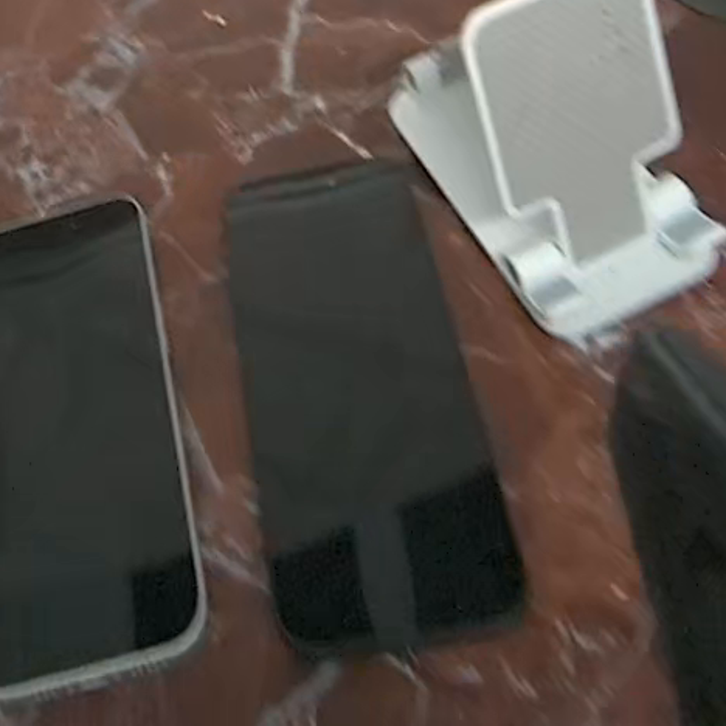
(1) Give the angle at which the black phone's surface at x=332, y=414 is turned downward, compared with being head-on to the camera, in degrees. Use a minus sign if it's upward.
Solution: -28
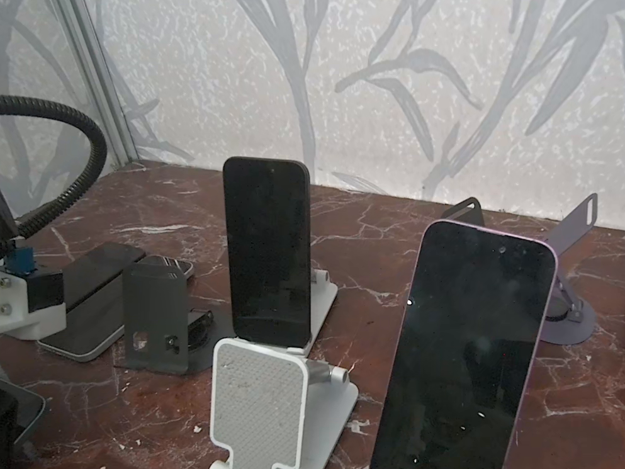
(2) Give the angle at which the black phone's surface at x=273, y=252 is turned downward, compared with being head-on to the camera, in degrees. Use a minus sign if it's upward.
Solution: 15
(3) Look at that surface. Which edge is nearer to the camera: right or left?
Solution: Right.
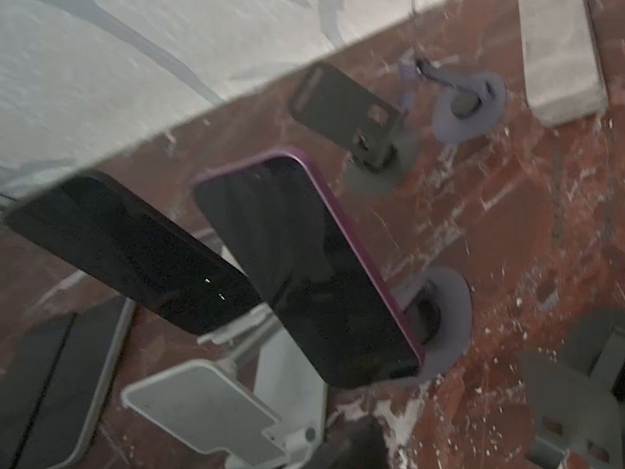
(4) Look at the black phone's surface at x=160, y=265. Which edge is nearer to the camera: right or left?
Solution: Right.
